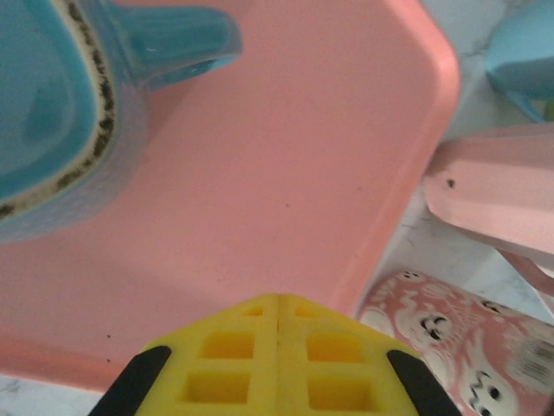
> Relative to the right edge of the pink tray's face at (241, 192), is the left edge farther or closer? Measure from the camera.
Closer.
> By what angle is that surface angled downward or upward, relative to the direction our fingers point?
19° up.
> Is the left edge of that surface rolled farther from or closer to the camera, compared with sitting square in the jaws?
Closer.
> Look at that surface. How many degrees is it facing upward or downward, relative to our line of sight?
8° down.
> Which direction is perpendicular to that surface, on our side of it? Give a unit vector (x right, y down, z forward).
x=0.45, y=0.17, z=-0.88
